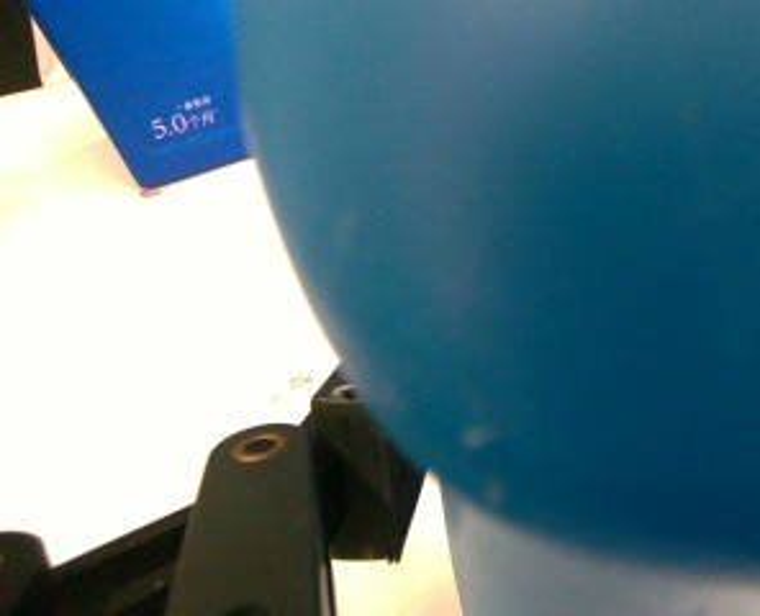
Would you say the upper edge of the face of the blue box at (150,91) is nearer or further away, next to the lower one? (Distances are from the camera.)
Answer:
Nearer
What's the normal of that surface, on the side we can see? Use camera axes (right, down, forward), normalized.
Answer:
x=0.41, y=0.51, z=-0.76
